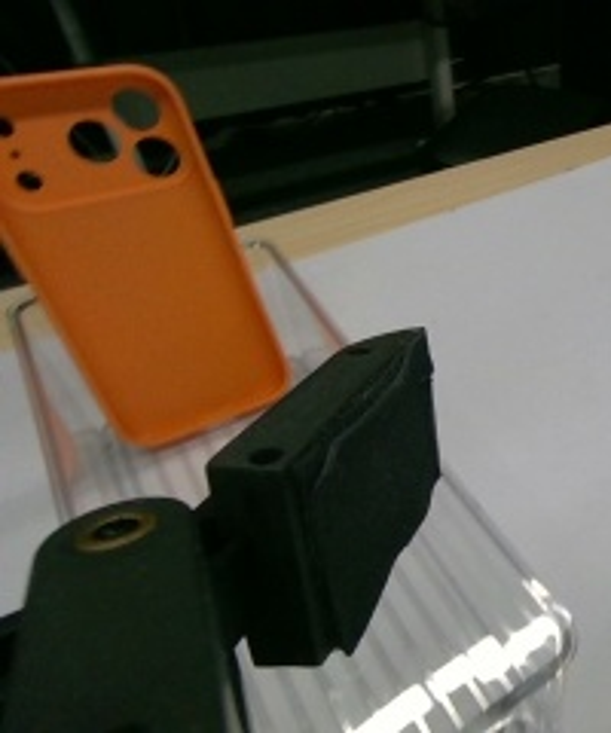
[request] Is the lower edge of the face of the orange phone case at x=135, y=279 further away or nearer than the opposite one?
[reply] further away
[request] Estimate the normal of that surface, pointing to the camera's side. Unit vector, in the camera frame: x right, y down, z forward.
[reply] [0.20, 0.24, -0.95]
